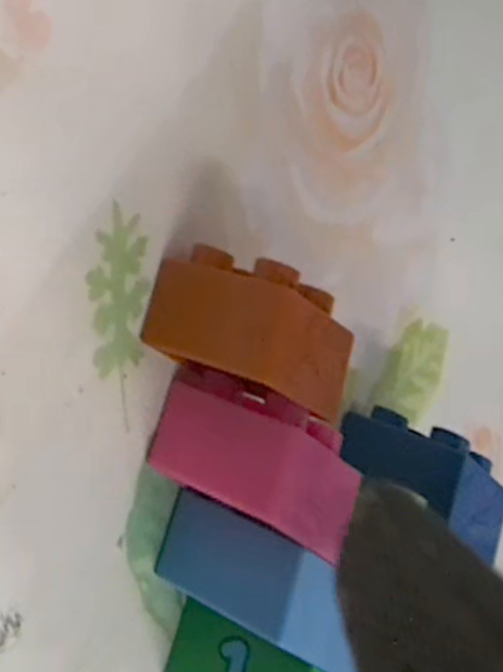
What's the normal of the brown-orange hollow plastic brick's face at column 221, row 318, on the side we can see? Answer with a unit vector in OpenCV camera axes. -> x=-0.38, y=-0.20, z=-0.90
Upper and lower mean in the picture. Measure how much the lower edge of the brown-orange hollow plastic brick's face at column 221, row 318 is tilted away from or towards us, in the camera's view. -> Towards by 13°.
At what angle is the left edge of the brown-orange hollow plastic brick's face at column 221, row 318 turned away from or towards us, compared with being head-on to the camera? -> Away by 24°.
